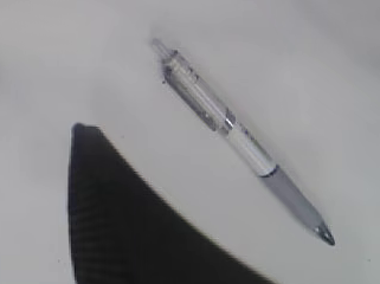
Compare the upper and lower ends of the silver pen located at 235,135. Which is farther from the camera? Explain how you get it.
Ends: lower 335,243; upper 149,43
Axis, upper to lower (right, down, forward): [0.62, 0.70, 0.34]
Result: lower
